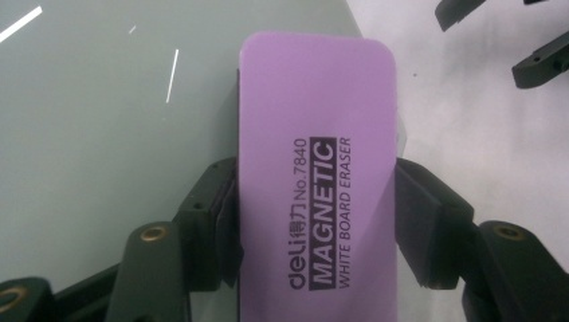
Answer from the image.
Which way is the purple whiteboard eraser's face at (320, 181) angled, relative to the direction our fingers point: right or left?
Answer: right
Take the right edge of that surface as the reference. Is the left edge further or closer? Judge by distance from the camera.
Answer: closer
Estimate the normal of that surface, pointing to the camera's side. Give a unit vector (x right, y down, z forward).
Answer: x=0.17, y=-0.05, z=-0.98
